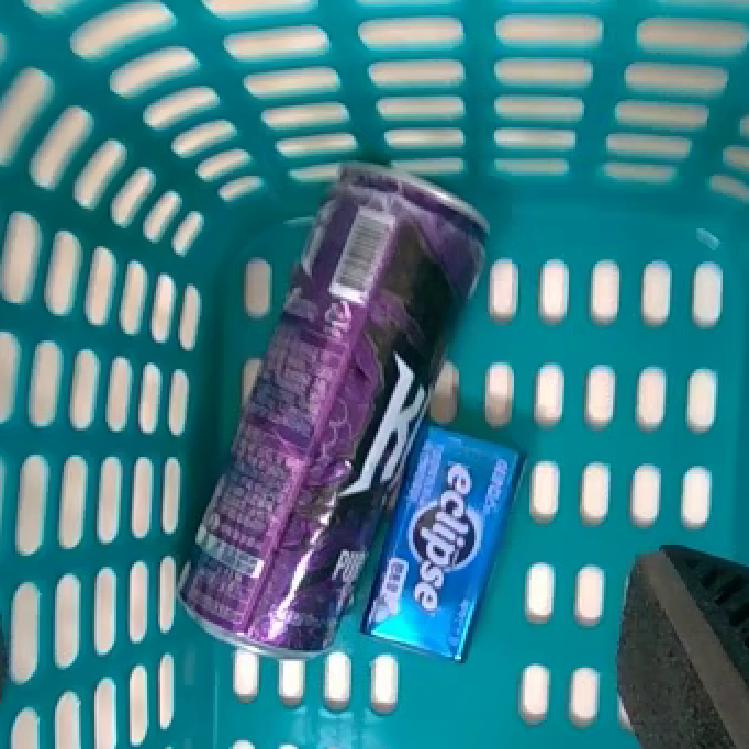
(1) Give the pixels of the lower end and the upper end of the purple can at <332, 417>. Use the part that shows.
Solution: <245, 646> and <422, 180>
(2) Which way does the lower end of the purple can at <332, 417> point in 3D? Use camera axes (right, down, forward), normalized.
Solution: x=-0.36, y=0.93, z=-0.04
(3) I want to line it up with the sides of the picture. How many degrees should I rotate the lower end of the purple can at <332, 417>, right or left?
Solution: turn it right by 21°
